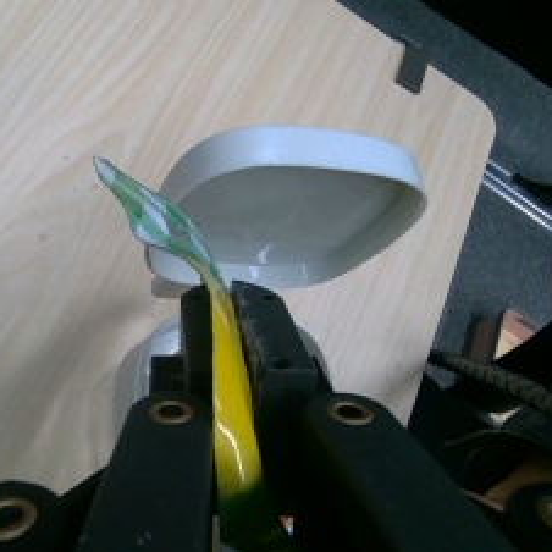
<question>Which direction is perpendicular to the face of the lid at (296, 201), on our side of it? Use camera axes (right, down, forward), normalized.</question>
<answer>x=0.11, y=0.92, z=-0.37</answer>
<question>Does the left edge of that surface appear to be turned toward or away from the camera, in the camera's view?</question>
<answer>Toward the camera.</answer>
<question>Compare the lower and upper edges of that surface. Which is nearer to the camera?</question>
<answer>The upper edge.</answer>
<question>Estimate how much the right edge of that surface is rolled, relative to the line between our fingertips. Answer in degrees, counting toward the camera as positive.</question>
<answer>-2</answer>
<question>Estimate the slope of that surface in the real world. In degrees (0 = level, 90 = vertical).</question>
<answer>87 deg.</answer>
